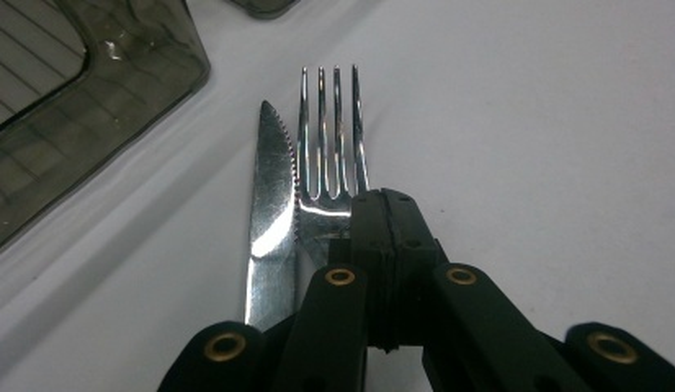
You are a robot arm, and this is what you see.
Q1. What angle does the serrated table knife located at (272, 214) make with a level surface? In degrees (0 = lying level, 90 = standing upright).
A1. 0 deg

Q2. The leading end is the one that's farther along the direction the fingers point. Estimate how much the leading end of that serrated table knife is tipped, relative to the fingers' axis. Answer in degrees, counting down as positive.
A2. -48

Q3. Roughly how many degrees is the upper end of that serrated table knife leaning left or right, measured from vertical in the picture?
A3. right by 2 deg

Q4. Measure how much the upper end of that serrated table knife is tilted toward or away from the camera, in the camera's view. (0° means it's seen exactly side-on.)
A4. away by 24 deg

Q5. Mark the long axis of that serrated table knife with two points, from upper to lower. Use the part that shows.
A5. (275, 102) and (269, 330)

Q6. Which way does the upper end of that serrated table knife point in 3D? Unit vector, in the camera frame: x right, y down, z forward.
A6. (-0.05, -0.91, 0.41)

